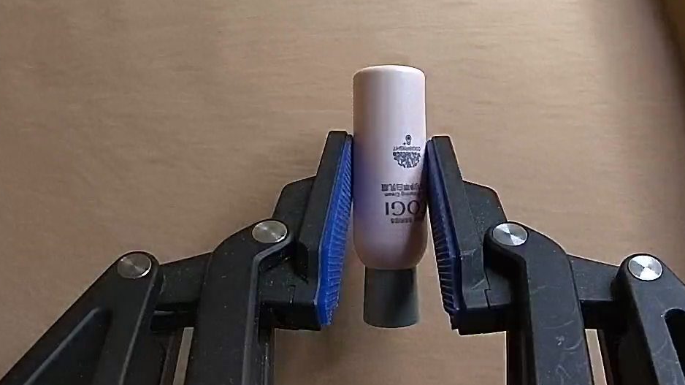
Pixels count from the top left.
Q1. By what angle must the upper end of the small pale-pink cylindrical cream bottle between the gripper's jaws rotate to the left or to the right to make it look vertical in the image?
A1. Turn it 2° right

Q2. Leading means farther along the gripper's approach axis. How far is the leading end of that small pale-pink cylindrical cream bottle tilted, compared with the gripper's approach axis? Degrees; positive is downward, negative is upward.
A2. -56

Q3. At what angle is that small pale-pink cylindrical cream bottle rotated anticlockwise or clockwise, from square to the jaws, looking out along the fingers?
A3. 3° anticlockwise

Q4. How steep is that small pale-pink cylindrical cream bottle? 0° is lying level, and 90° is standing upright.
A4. 5°

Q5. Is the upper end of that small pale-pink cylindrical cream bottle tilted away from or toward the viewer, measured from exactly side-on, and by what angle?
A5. 3° toward

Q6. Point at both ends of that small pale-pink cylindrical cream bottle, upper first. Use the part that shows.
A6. column 383, row 65 and column 393, row 327

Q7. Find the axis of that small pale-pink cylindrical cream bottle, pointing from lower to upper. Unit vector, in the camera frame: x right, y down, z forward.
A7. [-0.02, -1.00, -0.04]

